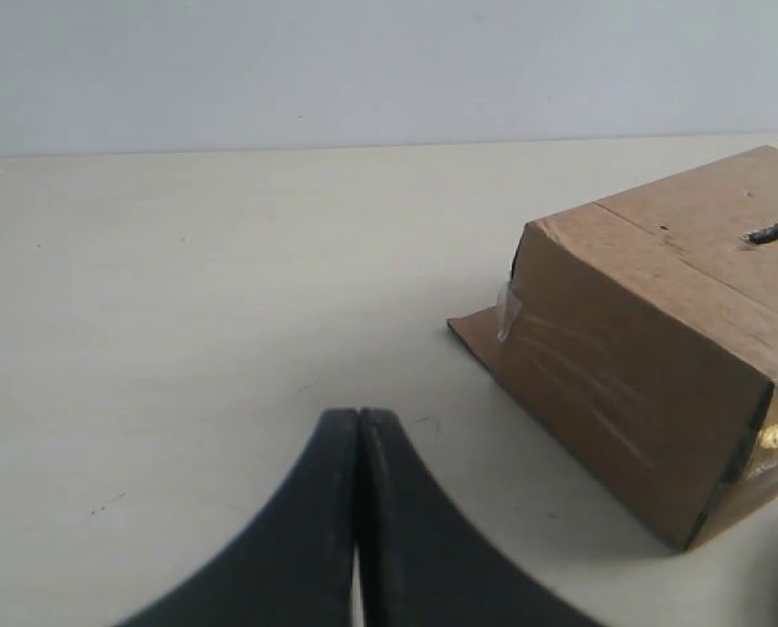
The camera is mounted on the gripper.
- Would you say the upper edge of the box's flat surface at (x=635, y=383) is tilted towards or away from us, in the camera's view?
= Towards us.
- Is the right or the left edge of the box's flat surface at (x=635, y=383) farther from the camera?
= The left edge.
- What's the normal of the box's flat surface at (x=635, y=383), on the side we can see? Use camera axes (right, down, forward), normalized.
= [-0.83, 0.27, -0.48]
